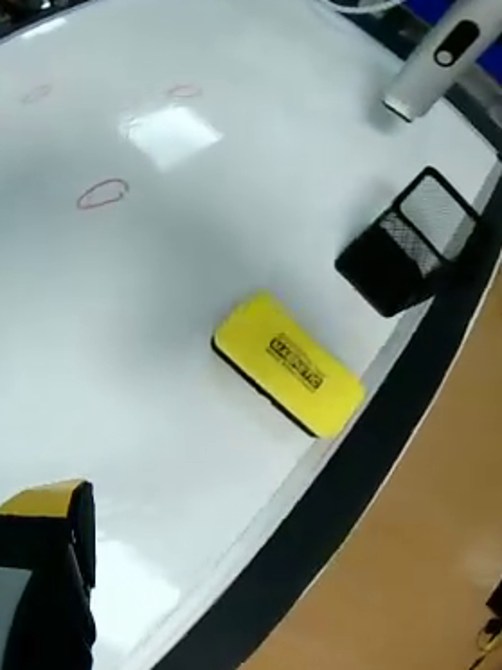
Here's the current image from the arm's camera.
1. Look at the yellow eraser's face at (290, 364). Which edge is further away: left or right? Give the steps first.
Normal (right, down, forward): [0.24, -0.25, -0.94]
Result: Right
